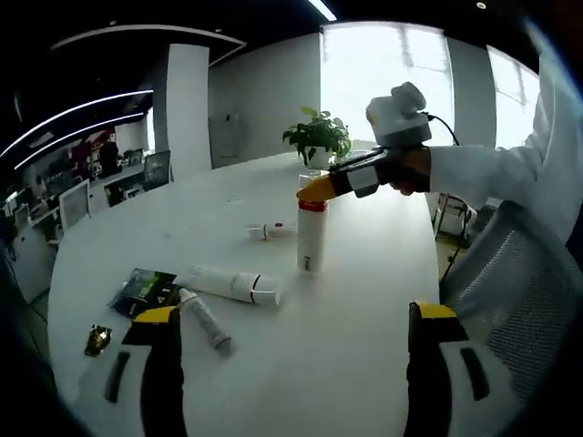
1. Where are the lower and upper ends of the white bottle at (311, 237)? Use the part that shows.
(308, 273) and (313, 201)
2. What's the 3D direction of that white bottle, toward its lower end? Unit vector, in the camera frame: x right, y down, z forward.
[0.00, 0.89, 0.45]
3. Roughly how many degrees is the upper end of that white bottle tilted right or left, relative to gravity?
1 deg right
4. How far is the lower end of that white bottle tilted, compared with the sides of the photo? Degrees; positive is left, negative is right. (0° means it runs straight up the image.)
4
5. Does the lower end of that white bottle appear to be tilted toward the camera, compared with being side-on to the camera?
no
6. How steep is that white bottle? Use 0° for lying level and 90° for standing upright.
89 deg
